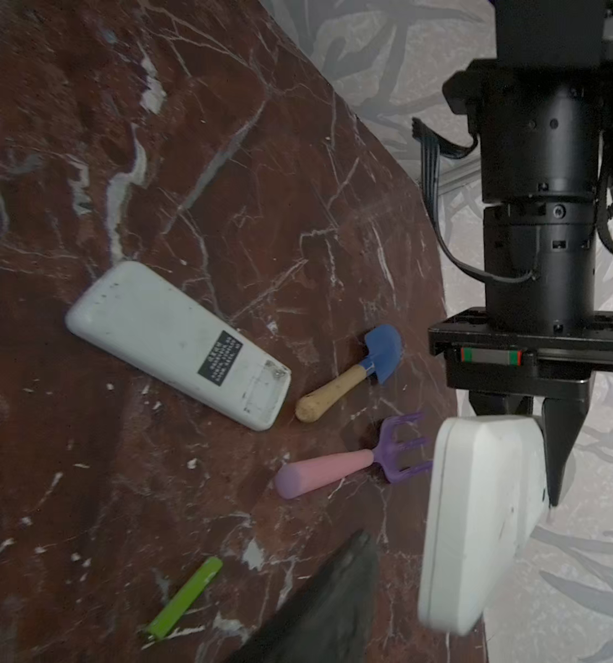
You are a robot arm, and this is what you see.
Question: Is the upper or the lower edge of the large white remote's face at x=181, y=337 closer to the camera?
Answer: lower

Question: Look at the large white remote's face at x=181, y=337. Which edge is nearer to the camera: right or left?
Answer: left

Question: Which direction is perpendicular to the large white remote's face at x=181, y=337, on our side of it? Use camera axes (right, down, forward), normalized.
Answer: (0.68, -0.26, -0.68)

